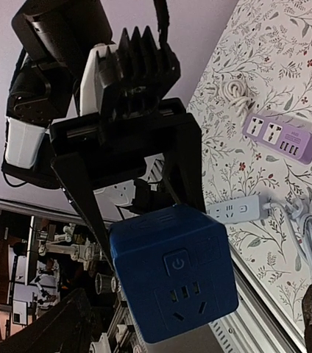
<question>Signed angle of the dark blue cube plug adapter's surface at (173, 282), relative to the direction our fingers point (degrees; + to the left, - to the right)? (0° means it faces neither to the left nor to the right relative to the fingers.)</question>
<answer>-21</answer>
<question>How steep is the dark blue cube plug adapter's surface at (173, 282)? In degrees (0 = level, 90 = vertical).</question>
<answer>77°</answer>
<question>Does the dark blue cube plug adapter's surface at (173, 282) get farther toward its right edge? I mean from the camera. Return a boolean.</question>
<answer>True</answer>
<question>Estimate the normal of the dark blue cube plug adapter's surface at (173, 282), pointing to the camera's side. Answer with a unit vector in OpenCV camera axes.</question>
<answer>x=0.19, y=0.02, z=-0.98</answer>
